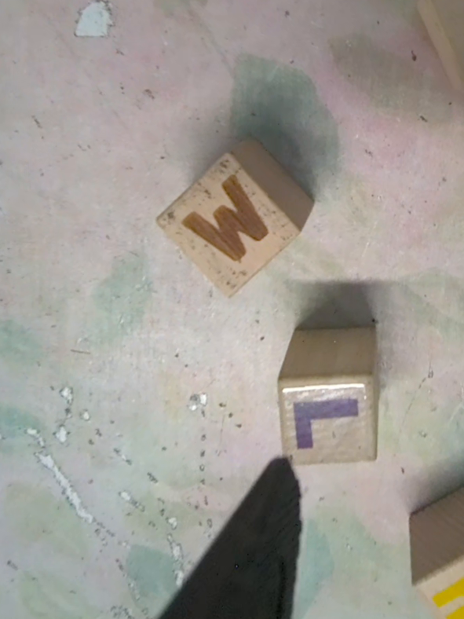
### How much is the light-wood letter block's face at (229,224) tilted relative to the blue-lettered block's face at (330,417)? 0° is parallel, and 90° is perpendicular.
1°

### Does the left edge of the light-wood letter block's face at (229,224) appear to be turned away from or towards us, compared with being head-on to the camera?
away

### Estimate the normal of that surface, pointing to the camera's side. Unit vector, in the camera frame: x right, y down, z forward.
[-0.22, 0.42, -0.88]

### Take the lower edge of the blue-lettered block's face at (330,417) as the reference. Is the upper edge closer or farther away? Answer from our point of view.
closer

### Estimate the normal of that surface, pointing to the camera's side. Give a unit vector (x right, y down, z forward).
[-0.23, 0.42, -0.88]

